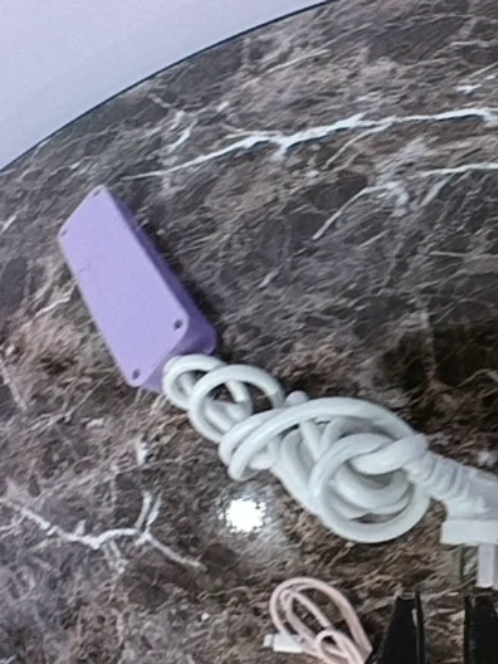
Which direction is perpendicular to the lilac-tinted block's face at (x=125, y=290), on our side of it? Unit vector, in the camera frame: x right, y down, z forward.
[-0.50, -0.30, -0.81]
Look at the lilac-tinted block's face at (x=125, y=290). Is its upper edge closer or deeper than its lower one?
deeper
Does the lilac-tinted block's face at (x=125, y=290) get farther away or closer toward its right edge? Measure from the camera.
closer
